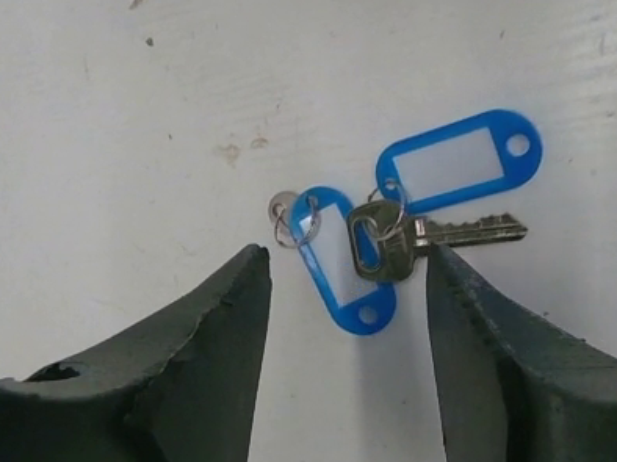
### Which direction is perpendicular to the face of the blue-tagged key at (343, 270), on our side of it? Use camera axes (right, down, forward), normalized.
[-0.52, 0.20, -0.83]

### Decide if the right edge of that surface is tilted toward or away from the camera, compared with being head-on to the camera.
Toward the camera.

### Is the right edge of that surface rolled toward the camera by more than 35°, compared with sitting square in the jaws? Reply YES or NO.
NO

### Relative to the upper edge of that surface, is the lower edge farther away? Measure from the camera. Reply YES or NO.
YES

